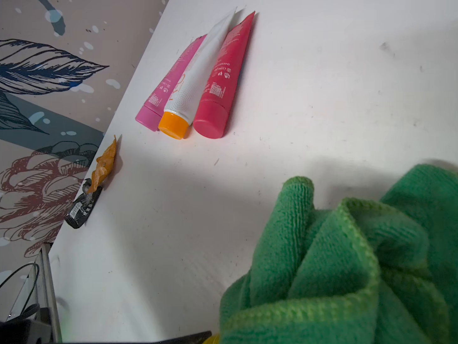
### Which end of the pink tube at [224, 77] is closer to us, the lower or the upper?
lower

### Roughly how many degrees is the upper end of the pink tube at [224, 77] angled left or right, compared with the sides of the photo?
20 deg right

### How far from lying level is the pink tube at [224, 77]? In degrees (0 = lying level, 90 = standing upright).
7 deg

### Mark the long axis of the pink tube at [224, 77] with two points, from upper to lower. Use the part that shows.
[249, 8] and [204, 135]

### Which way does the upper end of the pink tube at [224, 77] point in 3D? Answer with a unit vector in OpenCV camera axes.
[0.31, -0.92, 0.24]

